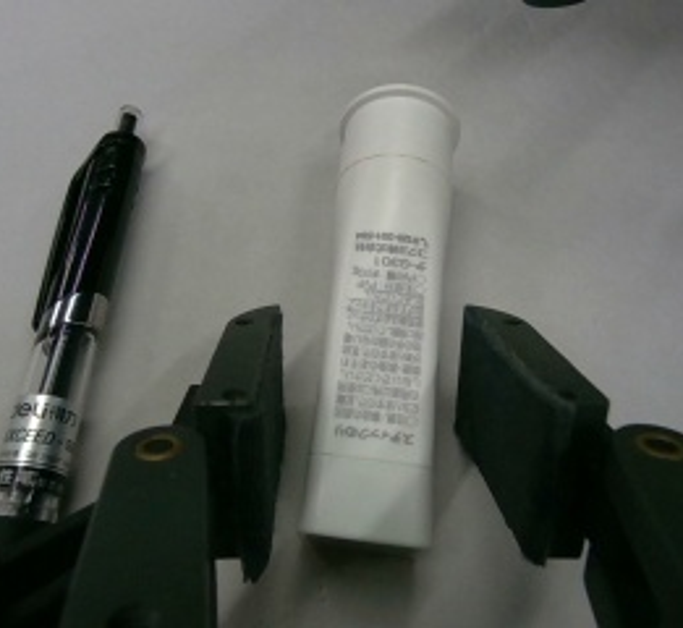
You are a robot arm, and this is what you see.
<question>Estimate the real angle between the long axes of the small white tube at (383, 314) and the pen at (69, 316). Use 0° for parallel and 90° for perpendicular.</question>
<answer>9 deg</answer>
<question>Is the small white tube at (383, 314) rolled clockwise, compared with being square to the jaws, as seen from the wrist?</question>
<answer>yes</answer>
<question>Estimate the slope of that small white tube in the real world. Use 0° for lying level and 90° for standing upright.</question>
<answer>3 deg</answer>
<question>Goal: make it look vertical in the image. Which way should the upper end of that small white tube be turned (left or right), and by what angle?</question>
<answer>turn it left by 6 deg</answer>
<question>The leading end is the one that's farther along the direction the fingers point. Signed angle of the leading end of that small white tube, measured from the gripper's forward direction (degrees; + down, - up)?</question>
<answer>-47</answer>
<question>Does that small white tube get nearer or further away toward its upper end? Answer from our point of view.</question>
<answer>further away</answer>
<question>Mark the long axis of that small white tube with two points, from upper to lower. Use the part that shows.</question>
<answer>(407, 87) and (358, 541)</answer>
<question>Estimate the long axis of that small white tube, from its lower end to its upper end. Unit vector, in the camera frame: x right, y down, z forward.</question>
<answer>(0.13, -0.89, 0.44)</answer>
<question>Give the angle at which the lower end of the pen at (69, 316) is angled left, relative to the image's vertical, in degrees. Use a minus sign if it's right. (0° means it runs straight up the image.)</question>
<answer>13</answer>
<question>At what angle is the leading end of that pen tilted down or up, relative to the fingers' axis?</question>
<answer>up by 43 deg</answer>
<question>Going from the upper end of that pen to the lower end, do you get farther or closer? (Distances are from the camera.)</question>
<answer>closer</answer>
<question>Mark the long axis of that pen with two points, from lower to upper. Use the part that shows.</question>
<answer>(17, 543) and (120, 103)</answer>
